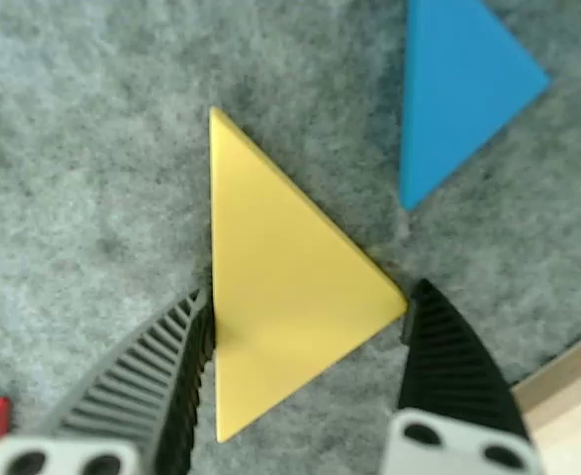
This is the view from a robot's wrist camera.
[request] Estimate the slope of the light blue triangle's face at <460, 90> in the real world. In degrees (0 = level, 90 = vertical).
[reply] 3 degrees
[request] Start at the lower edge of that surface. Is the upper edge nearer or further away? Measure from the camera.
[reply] nearer
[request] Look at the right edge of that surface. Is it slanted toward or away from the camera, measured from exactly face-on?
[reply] away
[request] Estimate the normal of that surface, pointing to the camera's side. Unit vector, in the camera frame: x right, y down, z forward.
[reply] (0.07, 0.46, -0.88)
